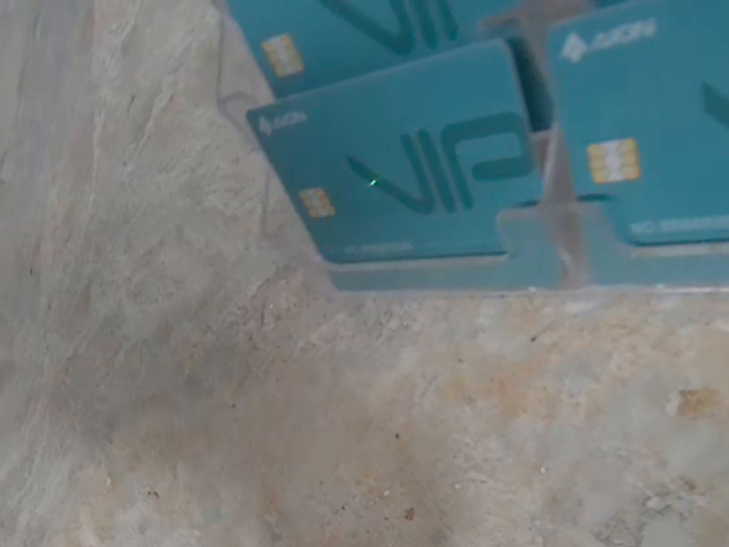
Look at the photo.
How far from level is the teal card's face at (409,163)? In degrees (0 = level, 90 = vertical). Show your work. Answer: Normal (right, down, forward): (-0.51, 0.63, -0.59)
Up: (-0.64, -0.36, -0.68)
Result: 60 degrees
